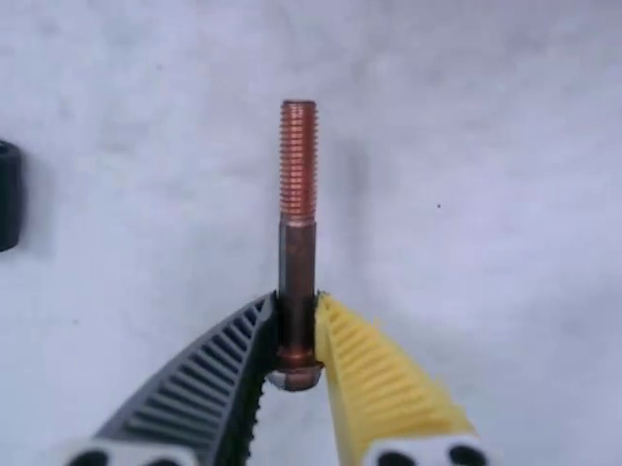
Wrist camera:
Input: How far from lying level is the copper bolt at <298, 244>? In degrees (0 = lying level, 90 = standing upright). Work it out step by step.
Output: Ends: lower <297, 390>; upper <299, 101>
Axis, upper to lower (right, down, forward): (-0.01, 0.98, 0.21)
Up: (-0.12, 0.38, -0.92)
Result: 10°
